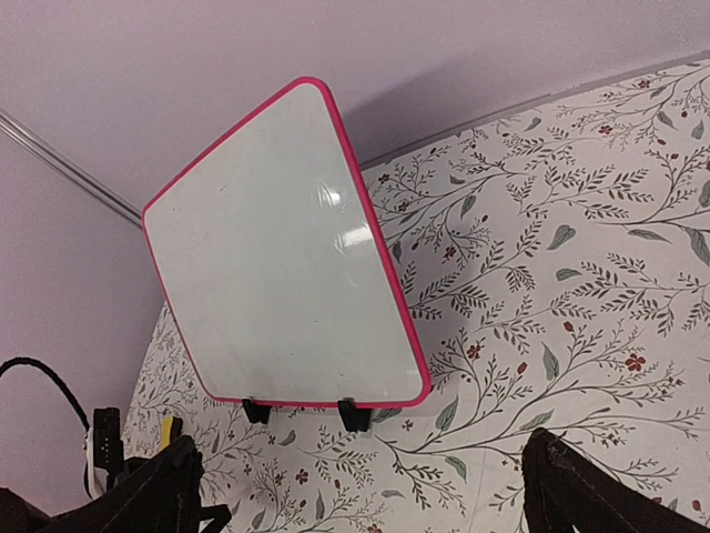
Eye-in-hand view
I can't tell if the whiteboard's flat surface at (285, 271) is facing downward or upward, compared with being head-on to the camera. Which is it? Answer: Downward
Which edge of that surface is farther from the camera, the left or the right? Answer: The left edge
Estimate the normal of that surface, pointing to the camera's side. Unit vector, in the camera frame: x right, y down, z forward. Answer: [-0.53, 0.26, -0.81]
